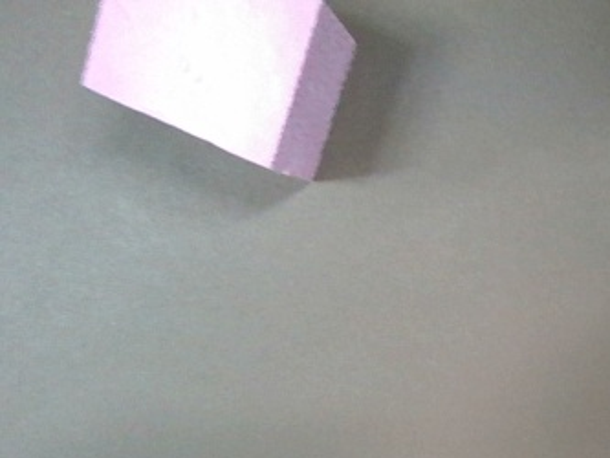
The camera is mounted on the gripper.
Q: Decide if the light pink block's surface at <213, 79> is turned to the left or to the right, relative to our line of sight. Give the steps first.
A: Normal (right, down, forward): x=-0.24, y=0.01, z=-0.97
Result: To the left
